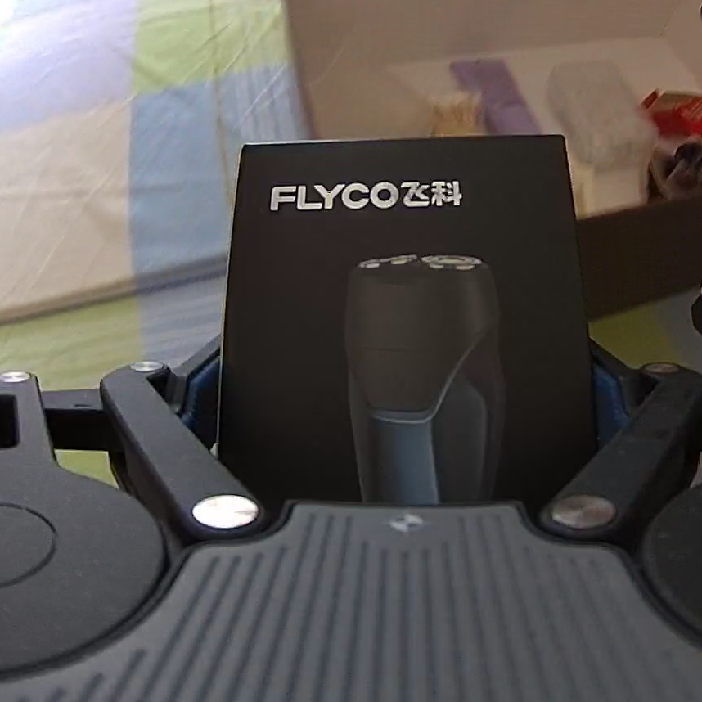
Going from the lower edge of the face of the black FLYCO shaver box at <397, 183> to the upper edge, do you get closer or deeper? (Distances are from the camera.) deeper
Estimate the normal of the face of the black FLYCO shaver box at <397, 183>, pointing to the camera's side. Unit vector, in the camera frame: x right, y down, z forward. (-0.09, -0.15, -0.98)
